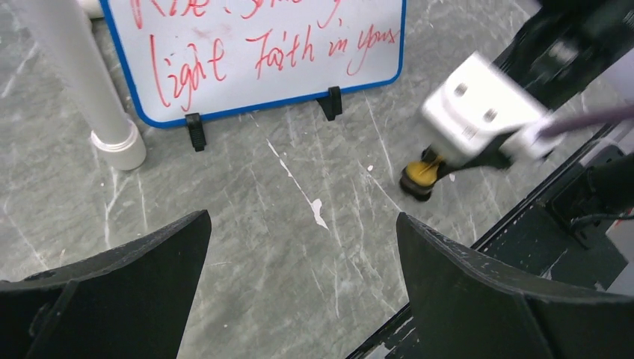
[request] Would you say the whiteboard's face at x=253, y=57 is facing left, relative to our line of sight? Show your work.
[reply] Normal (right, down, forward): x=0.46, y=0.40, z=-0.79
Result: No.
